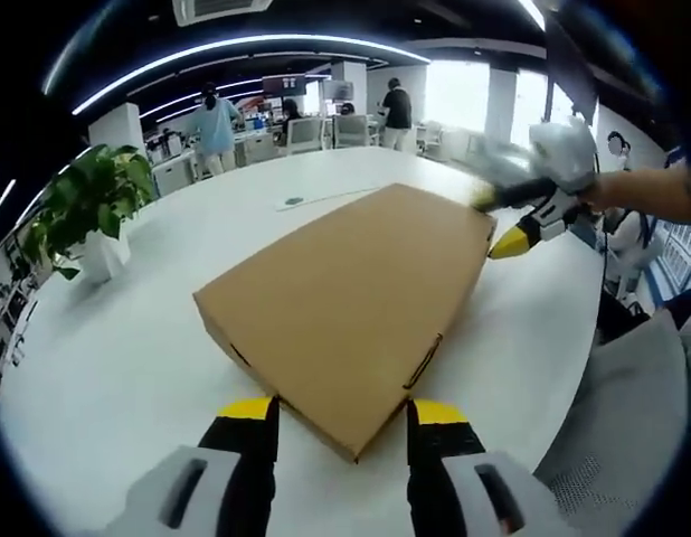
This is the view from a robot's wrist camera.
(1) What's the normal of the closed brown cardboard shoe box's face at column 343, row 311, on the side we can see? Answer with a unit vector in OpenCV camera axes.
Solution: x=0.02, y=-0.77, z=-0.64
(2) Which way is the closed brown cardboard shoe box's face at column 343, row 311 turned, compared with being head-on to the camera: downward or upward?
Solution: Up
